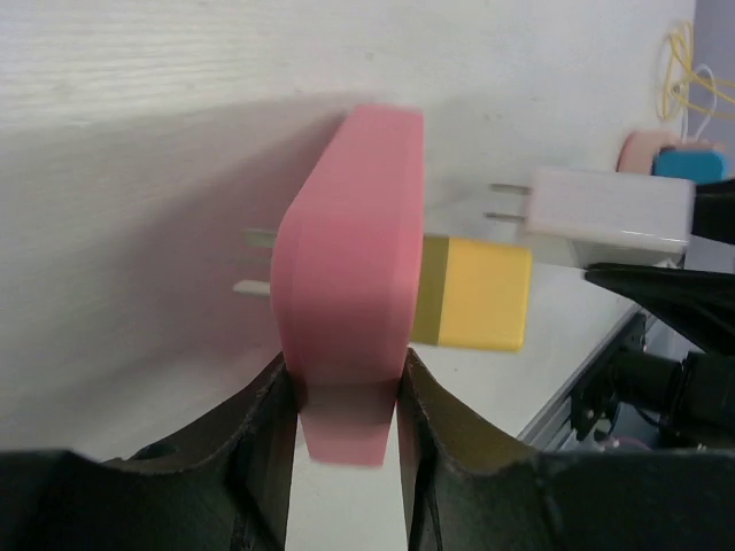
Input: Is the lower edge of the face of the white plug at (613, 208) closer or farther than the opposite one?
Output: closer
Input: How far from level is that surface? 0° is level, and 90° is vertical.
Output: 58°
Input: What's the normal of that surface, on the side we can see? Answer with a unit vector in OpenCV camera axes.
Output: (-0.19, -0.19, -0.96)
